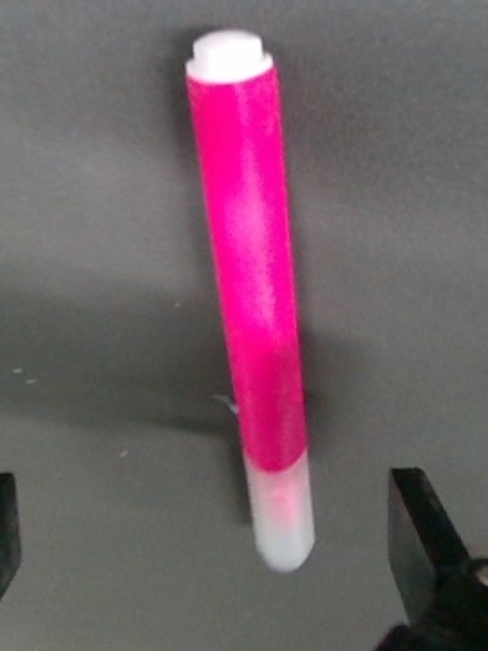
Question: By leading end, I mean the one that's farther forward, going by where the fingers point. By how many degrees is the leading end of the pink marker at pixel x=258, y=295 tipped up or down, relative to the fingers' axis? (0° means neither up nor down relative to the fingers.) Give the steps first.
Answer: Ends: lower x=289, y=571; upper x=228, y=29
Axis, upper to lower (right, down, forward): x=0.10, y=0.80, z=0.59
Fingers: x=0.01, y=-0.18, z=0.98
Result: 64 deg down.

